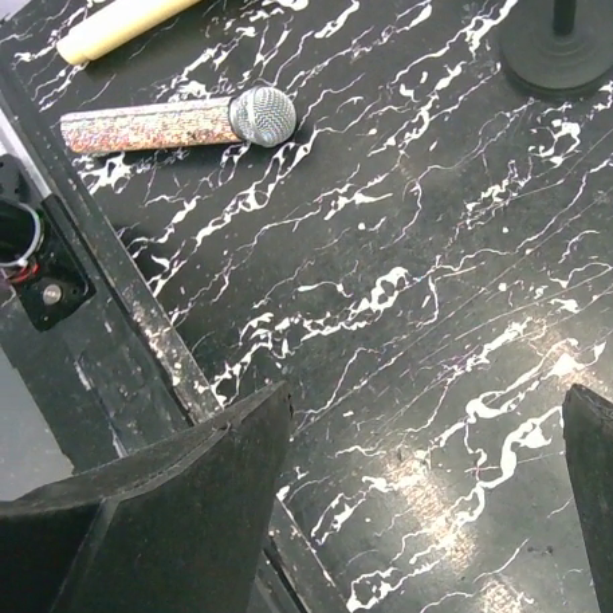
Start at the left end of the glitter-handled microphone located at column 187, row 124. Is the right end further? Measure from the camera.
No

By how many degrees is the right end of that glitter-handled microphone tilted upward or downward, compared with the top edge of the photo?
Upward by 6°

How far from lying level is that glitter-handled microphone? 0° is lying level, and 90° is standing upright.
3°

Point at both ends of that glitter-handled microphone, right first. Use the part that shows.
column 295, row 112 and column 63, row 137

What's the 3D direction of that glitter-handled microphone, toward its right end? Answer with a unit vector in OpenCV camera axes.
[0.89, -0.01, -0.45]

